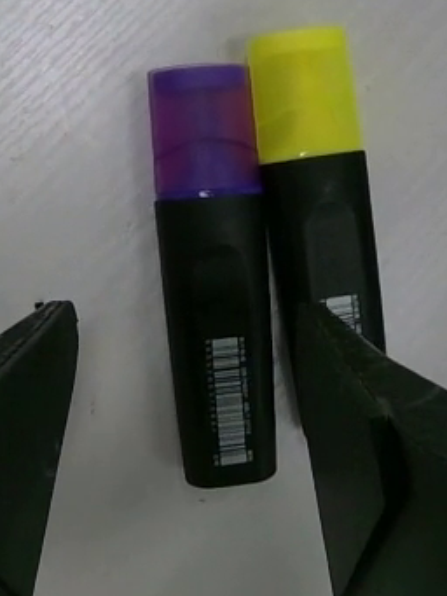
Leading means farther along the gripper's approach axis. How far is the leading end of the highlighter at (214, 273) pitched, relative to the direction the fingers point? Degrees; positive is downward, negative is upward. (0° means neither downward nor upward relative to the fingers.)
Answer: -44
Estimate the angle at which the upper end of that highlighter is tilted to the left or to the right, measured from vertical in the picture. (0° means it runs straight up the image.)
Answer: 5 deg to the left
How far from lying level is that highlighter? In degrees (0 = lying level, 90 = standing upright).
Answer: 3 deg
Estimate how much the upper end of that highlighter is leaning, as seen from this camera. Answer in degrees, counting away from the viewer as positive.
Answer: -8
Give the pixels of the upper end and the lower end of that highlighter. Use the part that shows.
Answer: (195, 66) and (234, 485)
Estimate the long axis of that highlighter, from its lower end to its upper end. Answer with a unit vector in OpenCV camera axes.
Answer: (-0.09, -0.98, -0.16)
